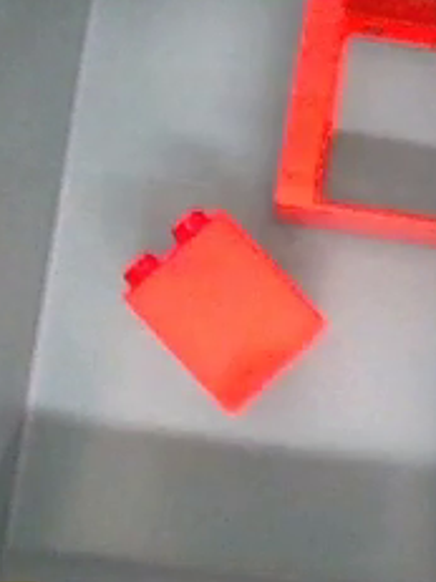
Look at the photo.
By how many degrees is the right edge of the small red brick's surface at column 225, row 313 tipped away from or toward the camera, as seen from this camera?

toward by 3 degrees

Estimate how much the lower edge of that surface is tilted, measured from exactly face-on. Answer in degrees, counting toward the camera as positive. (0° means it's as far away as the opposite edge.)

-3

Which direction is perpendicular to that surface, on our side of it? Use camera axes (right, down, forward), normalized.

(-0.06, 0.02, -1.00)

